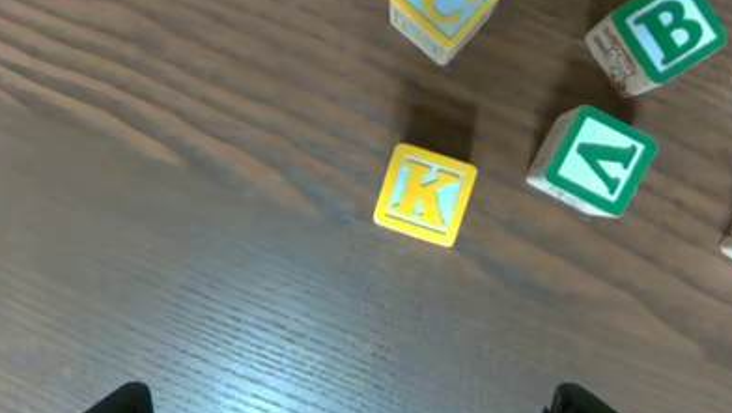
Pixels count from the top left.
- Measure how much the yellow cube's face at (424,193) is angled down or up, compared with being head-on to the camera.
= down by 1°
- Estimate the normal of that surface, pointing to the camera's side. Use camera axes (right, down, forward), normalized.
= (-0.06, 0.04, -1.00)
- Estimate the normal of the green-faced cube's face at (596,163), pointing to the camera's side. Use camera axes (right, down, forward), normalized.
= (-0.07, 0.03, -1.00)
